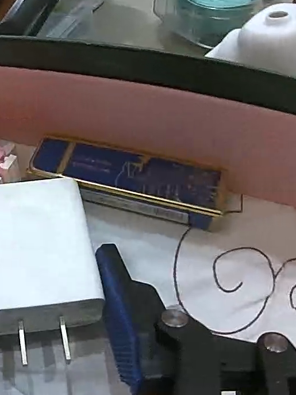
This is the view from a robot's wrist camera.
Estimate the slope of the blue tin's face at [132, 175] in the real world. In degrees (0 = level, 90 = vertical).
3°.
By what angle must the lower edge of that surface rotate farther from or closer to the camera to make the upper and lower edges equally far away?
Turn it 32° farther from the camera.
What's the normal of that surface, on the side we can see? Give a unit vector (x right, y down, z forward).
x=0.02, y=-0.47, z=-0.88
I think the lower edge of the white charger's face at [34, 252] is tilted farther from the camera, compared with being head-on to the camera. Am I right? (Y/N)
N
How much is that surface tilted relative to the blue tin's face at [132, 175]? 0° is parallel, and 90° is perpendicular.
14°.
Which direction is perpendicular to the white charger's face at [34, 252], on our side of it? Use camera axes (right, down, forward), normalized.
x=0.18, y=-0.63, z=-0.76
